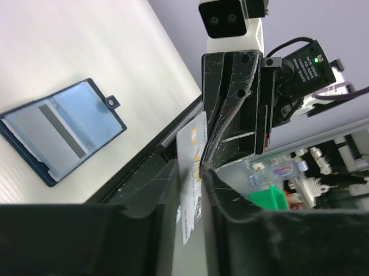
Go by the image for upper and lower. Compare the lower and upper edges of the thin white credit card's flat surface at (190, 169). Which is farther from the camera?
lower

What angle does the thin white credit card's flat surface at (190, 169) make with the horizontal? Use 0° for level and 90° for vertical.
26°

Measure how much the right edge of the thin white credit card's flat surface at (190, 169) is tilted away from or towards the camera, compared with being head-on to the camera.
65° away

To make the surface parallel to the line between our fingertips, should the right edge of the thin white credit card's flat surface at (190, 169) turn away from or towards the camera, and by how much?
turn it 64° towards the camera

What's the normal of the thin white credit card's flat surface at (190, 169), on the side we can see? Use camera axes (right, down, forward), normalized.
x=0.89, y=0.07, z=-0.46

